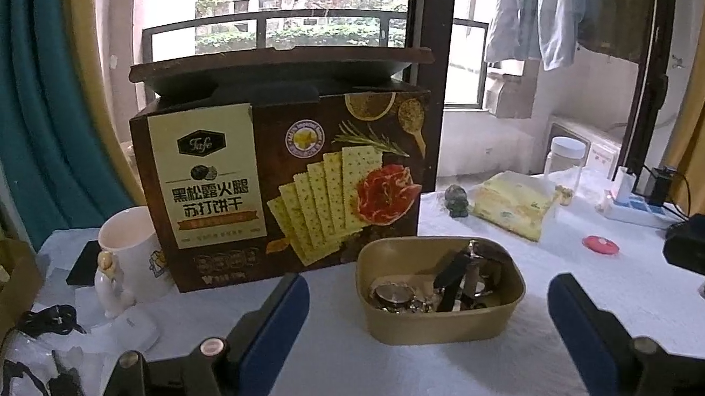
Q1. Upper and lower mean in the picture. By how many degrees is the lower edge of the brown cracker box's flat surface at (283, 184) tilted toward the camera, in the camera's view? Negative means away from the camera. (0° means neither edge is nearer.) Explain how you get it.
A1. Normal (right, down, forward): (0.30, 0.46, -0.83)
Result: -26

